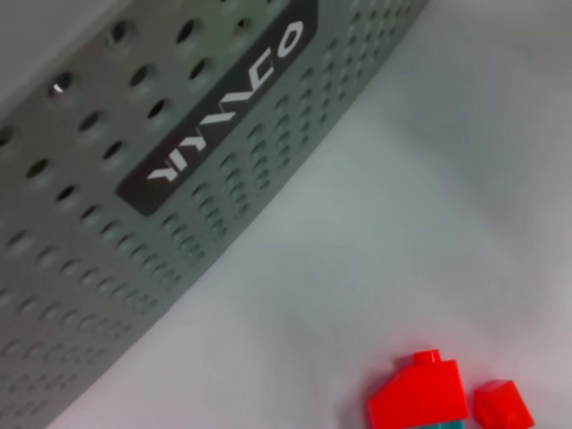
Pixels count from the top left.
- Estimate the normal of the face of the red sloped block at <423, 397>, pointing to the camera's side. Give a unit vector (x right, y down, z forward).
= (-0.05, -0.31, -0.95)
